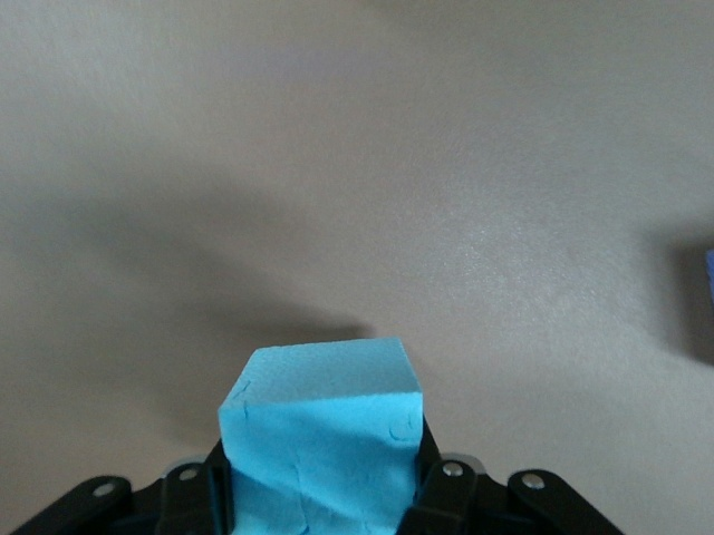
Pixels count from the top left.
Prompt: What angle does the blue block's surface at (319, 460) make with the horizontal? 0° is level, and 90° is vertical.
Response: 4°

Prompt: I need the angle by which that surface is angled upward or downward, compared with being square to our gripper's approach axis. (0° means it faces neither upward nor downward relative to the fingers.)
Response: down by 1°

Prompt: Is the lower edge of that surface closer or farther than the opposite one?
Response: farther

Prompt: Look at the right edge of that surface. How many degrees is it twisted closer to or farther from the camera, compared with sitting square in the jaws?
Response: 0°

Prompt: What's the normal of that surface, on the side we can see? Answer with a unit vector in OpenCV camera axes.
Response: (0.01, 0.13, -0.99)

